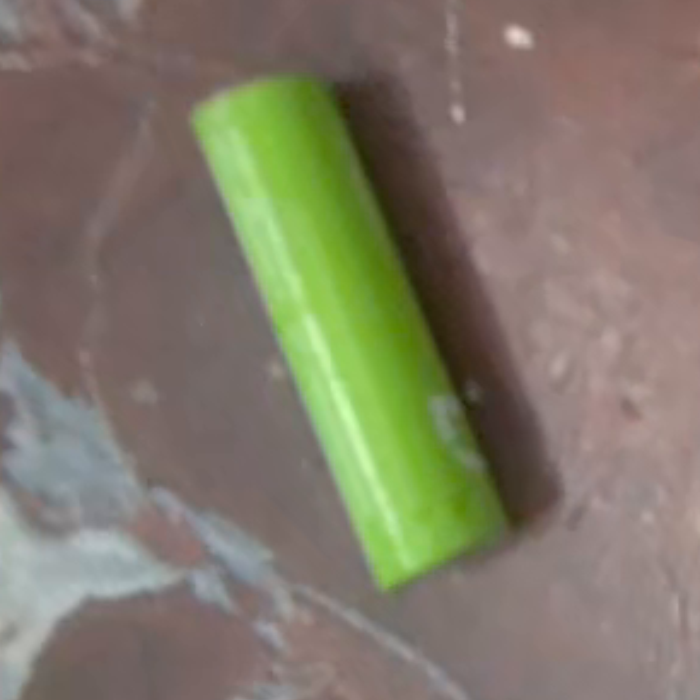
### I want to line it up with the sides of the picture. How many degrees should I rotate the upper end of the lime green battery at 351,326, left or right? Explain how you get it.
Ends: upper 248,82; lower 450,564
Result: Turn it right by 23 deg

